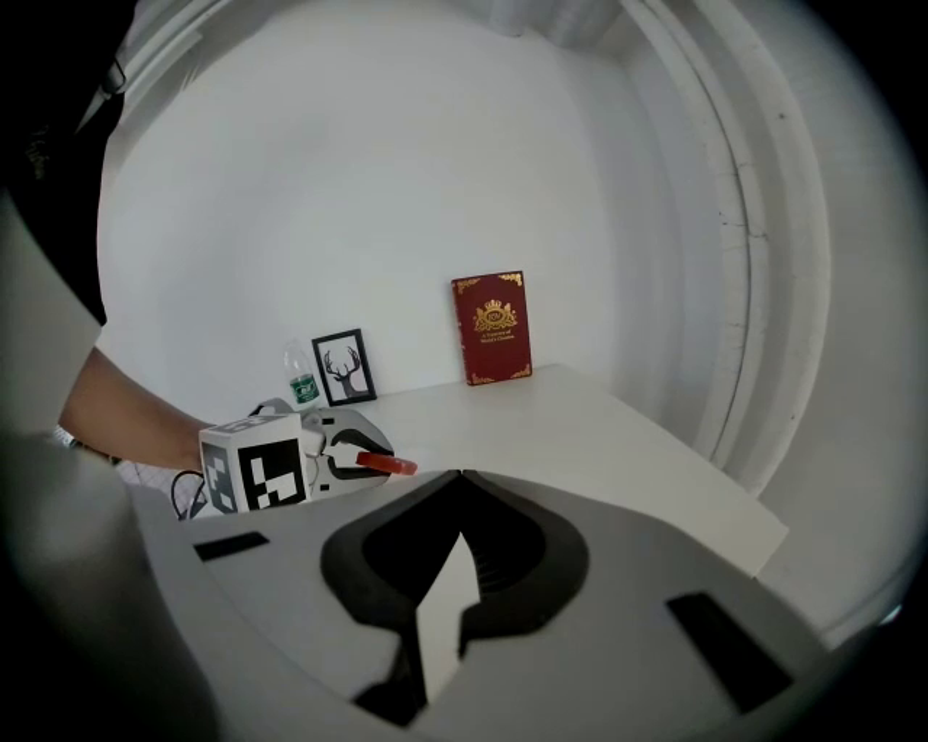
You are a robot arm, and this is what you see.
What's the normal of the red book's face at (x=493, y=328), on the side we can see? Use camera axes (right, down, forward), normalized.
(0.02, 0.28, -0.96)
